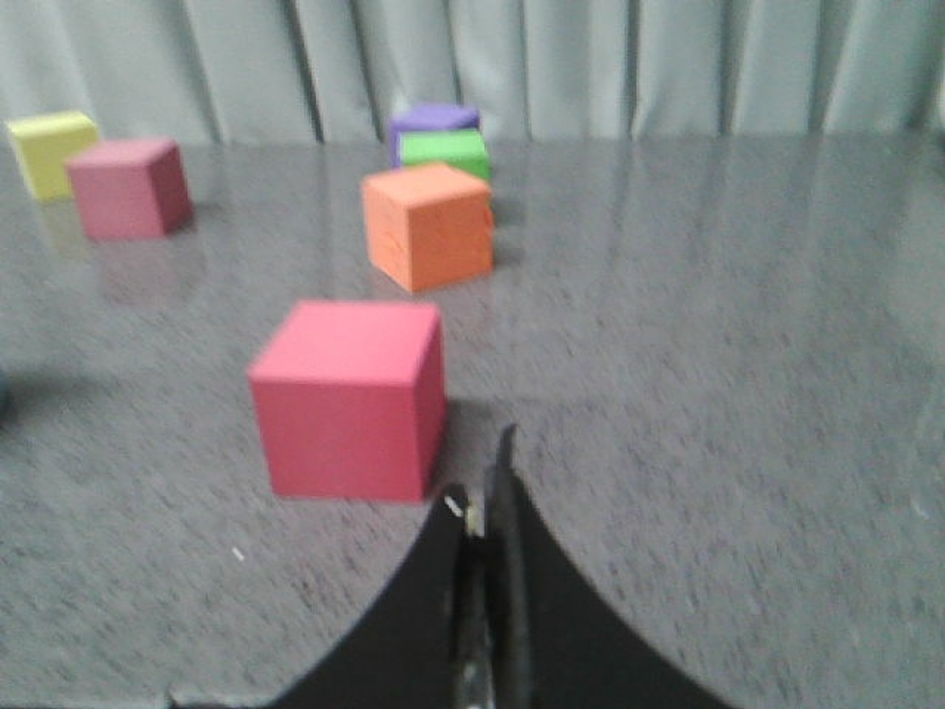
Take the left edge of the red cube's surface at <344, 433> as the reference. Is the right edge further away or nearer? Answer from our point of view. Nearer.
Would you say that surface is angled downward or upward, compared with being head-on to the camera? Down.
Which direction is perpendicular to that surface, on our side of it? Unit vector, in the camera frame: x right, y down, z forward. (-0.12, 0.53, -0.84)
